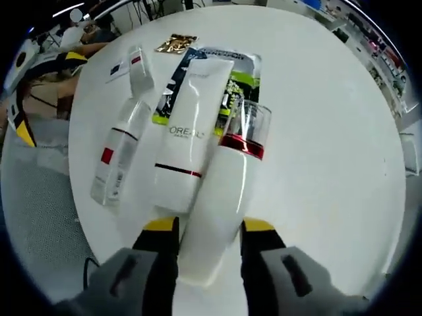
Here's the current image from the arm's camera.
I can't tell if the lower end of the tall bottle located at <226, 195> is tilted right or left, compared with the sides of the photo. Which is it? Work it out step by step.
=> Ends: lower <187, 283>; upper <255, 102>
Result: Left
